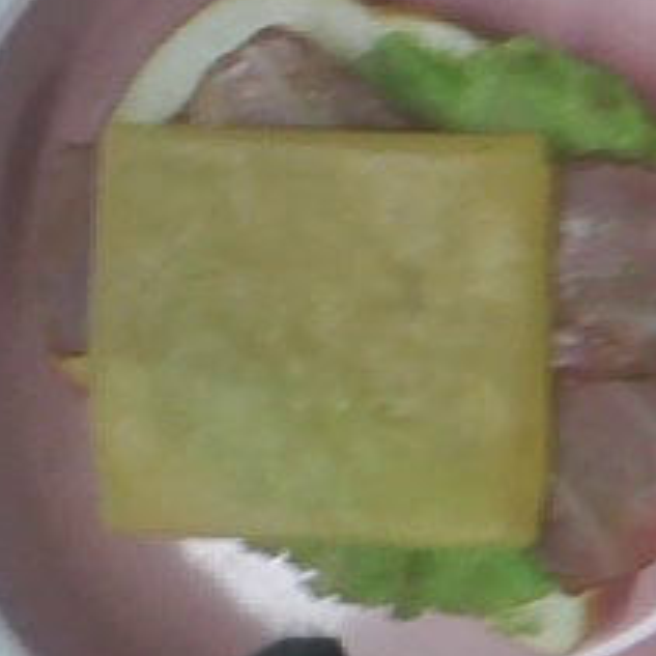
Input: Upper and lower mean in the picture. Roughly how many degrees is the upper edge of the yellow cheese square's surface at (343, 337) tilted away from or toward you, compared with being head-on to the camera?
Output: 6 degrees toward me
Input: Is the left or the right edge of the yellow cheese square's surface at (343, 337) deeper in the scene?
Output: the left edge
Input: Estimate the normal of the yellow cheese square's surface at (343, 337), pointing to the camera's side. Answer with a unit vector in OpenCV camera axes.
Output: [-0.29, 0.09, -0.95]
